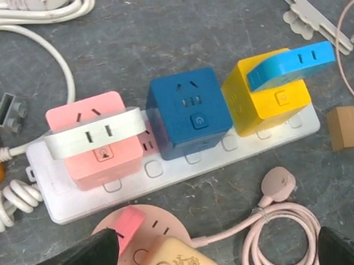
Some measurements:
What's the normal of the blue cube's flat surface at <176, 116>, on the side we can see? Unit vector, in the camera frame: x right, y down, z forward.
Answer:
x=0.15, y=-0.32, z=-0.94
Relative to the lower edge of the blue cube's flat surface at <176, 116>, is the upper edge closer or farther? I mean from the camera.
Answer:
Farther
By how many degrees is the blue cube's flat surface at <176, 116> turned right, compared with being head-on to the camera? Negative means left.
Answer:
9
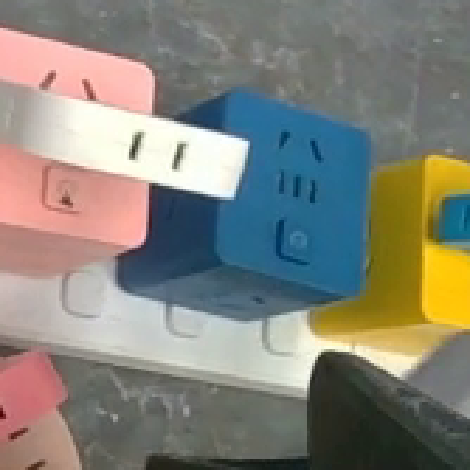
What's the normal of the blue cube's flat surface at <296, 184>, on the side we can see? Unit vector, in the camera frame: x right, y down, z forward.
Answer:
x=0.58, y=-0.19, z=-0.79
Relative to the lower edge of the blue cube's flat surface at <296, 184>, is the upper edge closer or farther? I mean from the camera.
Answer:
Farther
